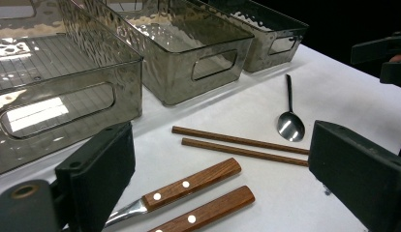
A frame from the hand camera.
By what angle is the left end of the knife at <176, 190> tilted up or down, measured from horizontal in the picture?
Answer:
23° down
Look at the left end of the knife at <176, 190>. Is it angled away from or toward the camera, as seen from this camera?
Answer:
toward
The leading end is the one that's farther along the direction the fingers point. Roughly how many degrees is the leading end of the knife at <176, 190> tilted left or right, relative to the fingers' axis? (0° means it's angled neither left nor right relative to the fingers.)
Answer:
58° right
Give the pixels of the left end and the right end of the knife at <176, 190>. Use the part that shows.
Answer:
<103, 221> and <238, 163>
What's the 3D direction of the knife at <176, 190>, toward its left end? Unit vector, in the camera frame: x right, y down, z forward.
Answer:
(-0.86, 0.23, -0.46)
